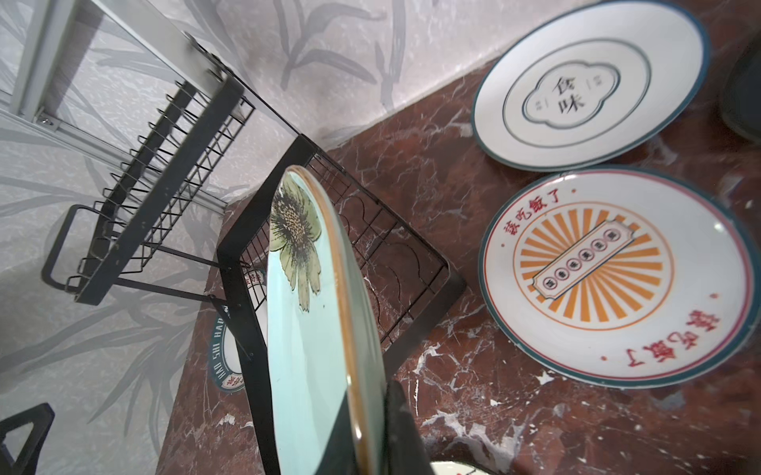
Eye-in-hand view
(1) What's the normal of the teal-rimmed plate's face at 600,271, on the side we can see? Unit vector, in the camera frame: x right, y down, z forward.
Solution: x=-0.56, y=-0.35, z=-0.75
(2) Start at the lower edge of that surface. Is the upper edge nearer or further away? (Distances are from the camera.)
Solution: Further away
